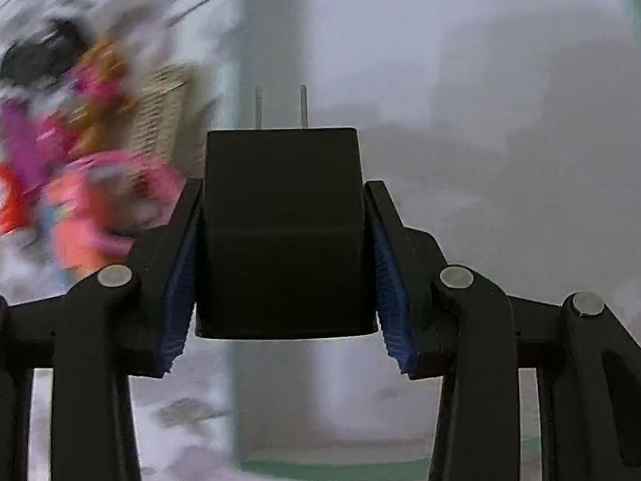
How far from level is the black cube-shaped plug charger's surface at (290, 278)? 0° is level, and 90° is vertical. 20°
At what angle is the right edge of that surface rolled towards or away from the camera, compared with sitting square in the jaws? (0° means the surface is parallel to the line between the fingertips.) Towards by 1°
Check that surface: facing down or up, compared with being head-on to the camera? Down
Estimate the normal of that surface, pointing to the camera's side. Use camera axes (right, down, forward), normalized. (0.07, 0.14, -0.99)
